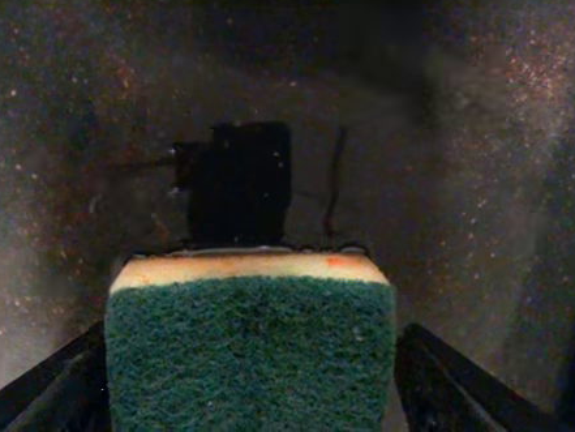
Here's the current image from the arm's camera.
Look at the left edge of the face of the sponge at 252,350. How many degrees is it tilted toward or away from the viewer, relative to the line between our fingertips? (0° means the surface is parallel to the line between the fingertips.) 4° toward
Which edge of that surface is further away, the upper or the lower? lower
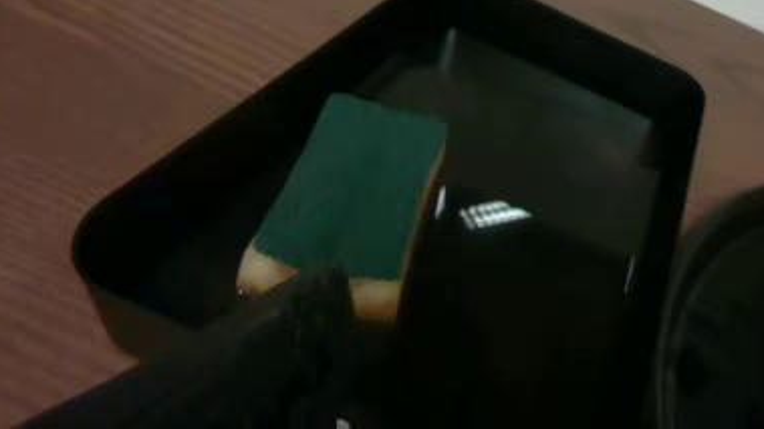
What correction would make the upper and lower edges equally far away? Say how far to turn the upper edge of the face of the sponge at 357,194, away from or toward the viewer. turn it 41° toward the viewer
